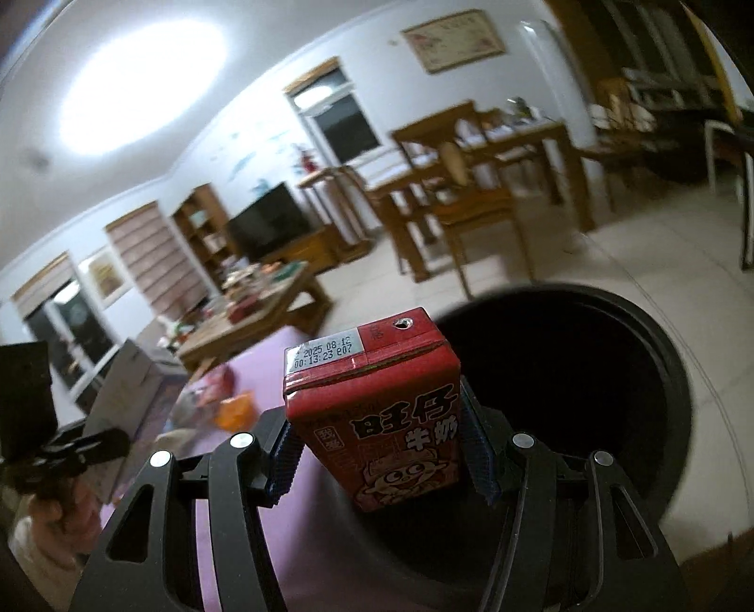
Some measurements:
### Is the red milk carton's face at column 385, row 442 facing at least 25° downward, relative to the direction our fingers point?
Nope

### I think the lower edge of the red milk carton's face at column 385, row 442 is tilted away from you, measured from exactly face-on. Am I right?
Yep

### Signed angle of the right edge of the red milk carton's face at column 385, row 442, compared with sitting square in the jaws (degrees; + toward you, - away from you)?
-11

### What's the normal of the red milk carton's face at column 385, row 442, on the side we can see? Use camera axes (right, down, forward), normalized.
x=0.19, y=0.45, z=-0.88

